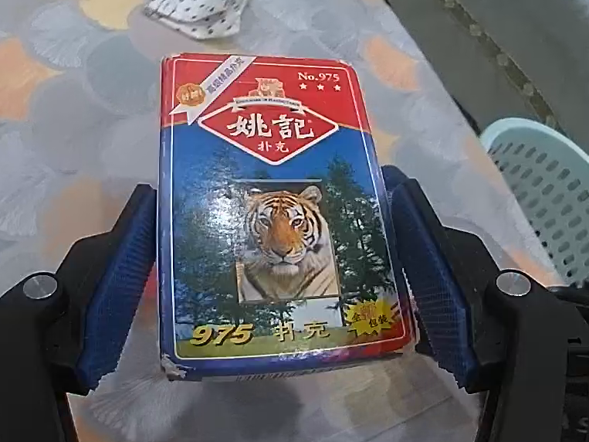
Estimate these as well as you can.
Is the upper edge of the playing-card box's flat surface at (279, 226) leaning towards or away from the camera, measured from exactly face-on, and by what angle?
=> Away by 21 deg.
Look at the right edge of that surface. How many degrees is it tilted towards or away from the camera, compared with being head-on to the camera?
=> Away by 10 deg.
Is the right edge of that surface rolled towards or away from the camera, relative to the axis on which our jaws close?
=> Away.
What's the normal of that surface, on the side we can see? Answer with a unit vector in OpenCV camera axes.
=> [0.19, -0.37, -0.91]
